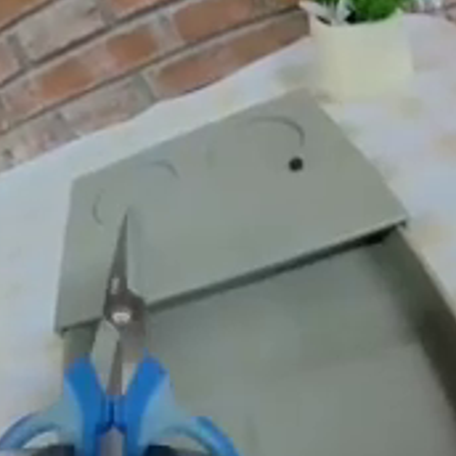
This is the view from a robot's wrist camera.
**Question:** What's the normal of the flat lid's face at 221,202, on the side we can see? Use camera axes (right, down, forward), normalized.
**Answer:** [-0.26, -0.67, -0.69]

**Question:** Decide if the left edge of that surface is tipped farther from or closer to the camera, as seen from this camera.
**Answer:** farther

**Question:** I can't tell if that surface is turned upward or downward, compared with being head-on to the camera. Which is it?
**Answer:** up

